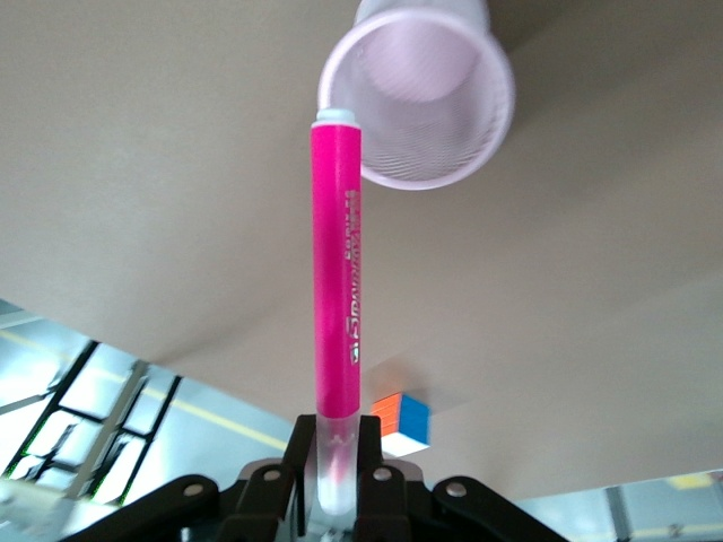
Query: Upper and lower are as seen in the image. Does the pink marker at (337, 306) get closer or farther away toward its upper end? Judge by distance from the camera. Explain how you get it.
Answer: Ends: upper (337, 109); lower (338, 514)
Axis, lower to upper (right, down, forward): x=0.01, y=-0.96, z=-0.28
Result: closer
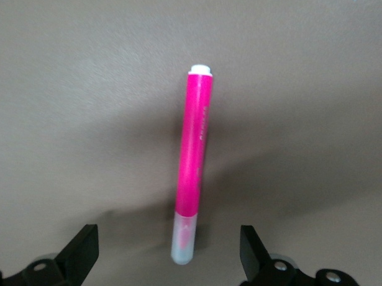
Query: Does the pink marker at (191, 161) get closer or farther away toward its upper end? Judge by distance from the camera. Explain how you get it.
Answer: Ends: upper (201, 64); lower (180, 264)
Axis, lower to upper (right, down, forward): x=0.10, y=-0.97, z=-0.22
Result: closer
